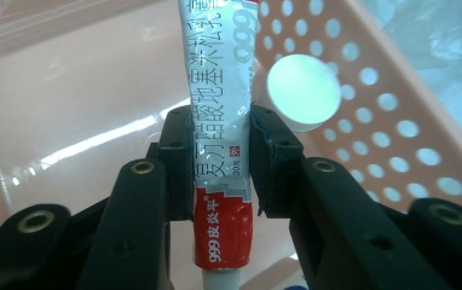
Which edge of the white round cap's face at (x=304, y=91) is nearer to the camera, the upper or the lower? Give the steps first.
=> Normal (right, down, forward): [0.17, -0.21, -0.96]
Result: The lower edge
